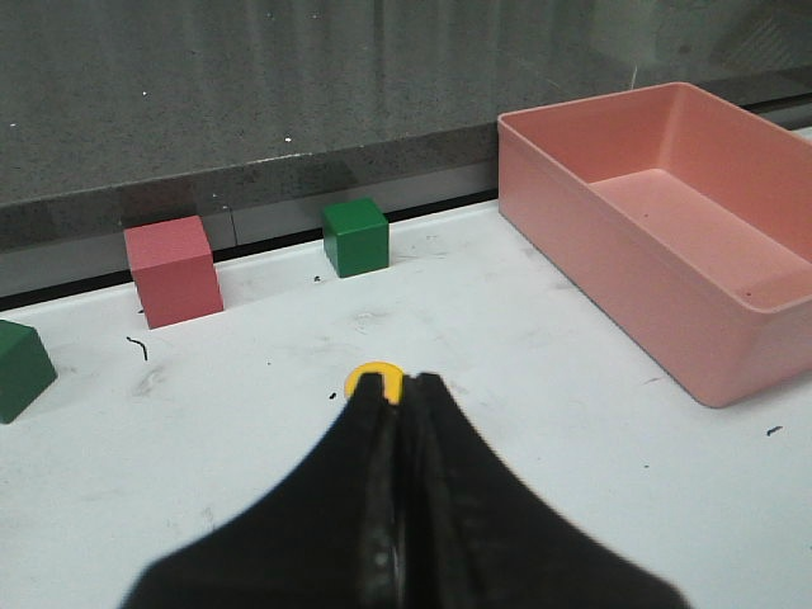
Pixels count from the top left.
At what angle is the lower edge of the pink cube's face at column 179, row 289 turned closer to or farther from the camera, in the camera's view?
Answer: 37 degrees farther from the camera
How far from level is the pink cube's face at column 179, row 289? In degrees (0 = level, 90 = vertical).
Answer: 89 degrees
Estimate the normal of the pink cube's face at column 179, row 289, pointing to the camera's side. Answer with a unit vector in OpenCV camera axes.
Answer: (0.40, 0.61, -0.68)
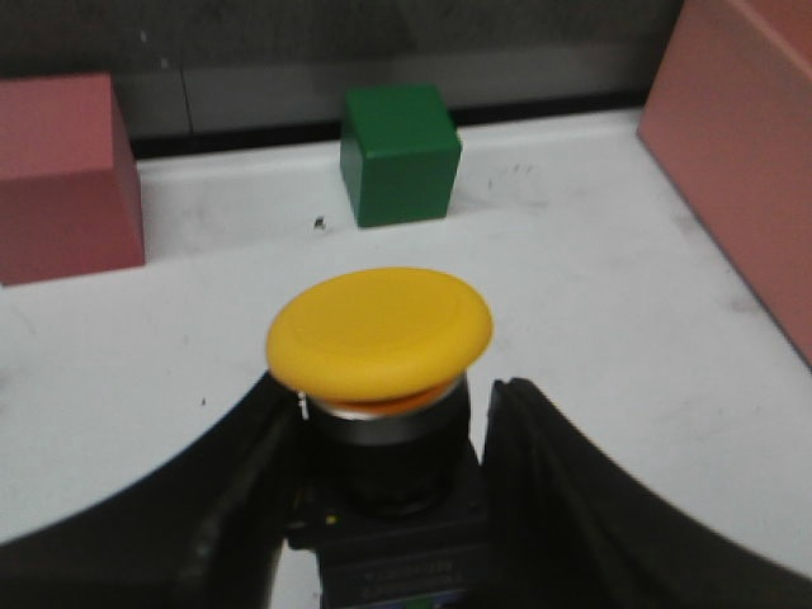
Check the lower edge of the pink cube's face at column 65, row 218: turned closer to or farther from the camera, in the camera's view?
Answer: farther from the camera
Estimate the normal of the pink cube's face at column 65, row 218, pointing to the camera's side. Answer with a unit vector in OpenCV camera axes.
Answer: (0.28, 0.80, -0.54)
